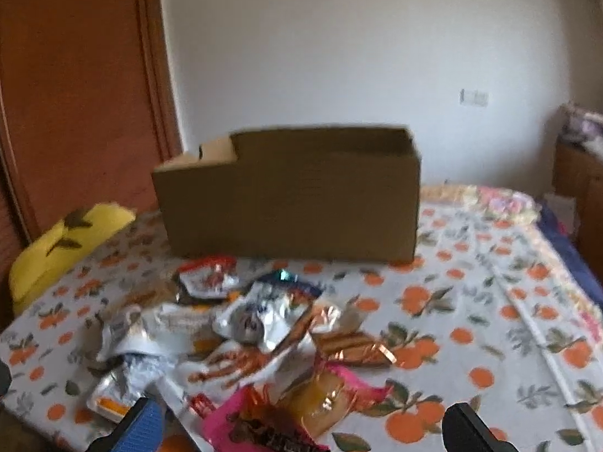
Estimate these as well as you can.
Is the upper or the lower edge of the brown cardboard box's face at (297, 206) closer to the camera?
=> Upper
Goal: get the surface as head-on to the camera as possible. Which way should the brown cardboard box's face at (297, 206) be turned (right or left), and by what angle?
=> Turn it 14 degrees right
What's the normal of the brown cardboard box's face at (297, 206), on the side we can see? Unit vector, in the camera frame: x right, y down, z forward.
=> [-0.22, 0.44, -0.87]
